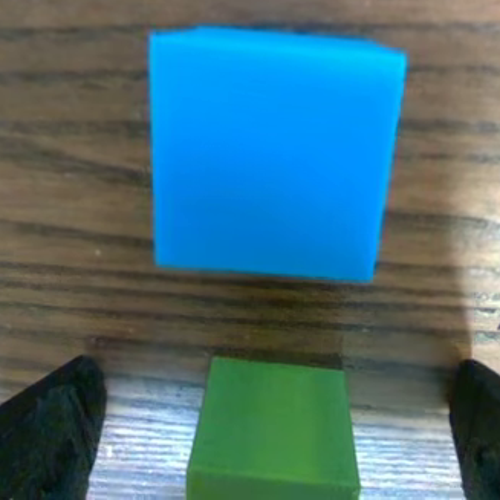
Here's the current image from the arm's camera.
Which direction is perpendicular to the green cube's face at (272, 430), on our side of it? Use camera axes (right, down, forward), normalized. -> (0.07, -0.89, -0.46)
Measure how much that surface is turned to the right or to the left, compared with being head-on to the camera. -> 7 deg to the right.
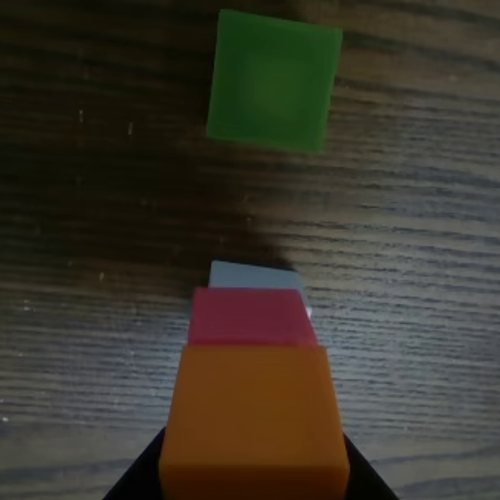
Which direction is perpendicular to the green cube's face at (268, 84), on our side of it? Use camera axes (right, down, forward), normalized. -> (0.06, 0.29, -0.95)
